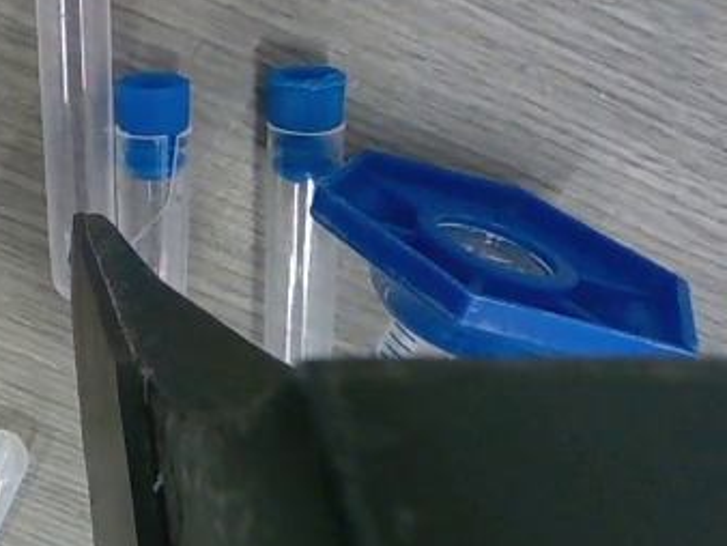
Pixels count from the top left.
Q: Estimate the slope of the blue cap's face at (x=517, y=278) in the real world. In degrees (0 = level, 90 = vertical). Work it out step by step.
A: Normal (right, down, forward): (0.37, -0.84, -0.40)
Up: (0.25, 0.44, -0.86)
Result: 86°
